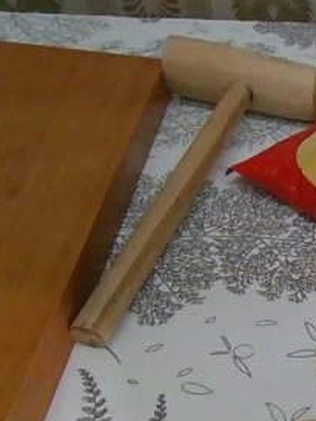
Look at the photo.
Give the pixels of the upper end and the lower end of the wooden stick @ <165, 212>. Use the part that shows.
<246, 85> and <83, 343>
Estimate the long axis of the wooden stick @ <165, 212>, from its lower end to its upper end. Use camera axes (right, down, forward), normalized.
[0.40, -0.65, 0.64]
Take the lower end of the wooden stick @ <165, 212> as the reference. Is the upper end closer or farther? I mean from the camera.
farther
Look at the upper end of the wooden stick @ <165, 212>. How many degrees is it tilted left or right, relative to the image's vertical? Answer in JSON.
{"direction": "right", "degrees": 32}
